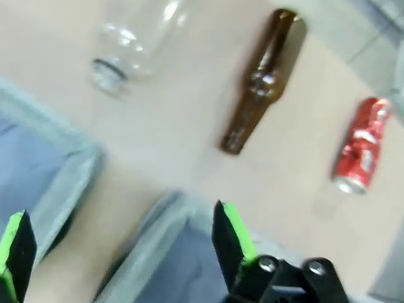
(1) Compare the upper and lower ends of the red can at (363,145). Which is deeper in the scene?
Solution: Upper
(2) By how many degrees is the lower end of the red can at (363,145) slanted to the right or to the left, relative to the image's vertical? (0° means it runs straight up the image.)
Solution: 17° left
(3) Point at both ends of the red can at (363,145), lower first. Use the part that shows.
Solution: (347,193) and (376,96)
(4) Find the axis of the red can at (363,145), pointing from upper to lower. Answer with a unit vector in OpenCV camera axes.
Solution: (-0.43, 0.89, -0.16)
